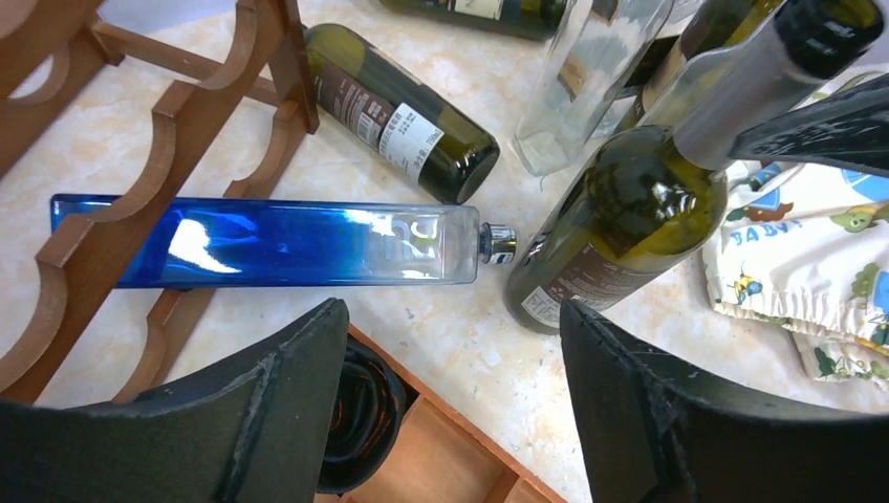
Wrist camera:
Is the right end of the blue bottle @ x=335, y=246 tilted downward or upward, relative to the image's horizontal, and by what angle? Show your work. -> Ends: right x=515, y=245; left x=116, y=246
Result: 0 degrees
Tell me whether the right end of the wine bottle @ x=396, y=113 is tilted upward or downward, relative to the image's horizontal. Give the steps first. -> Ends: right x=482, y=183; left x=300, y=35
Result: down
